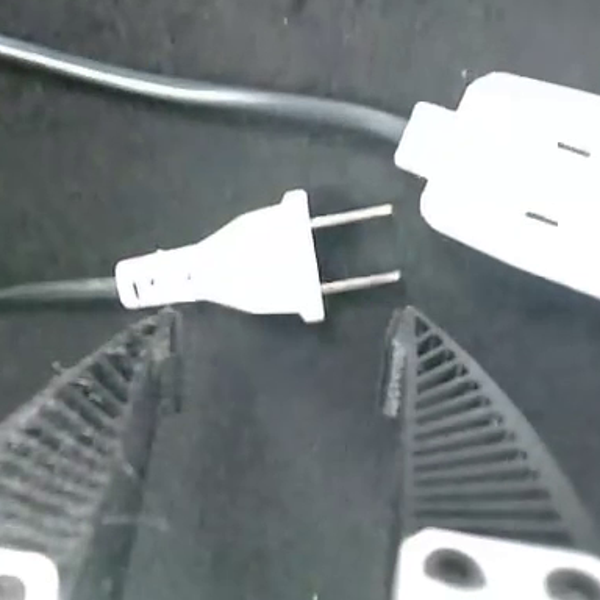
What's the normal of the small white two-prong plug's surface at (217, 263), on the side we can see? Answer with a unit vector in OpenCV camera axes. [-0.23, 0.27, -0.94]
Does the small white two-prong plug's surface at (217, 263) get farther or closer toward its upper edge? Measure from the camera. closer
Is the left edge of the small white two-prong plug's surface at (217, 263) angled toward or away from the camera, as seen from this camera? away
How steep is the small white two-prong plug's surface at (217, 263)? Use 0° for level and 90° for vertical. 11°
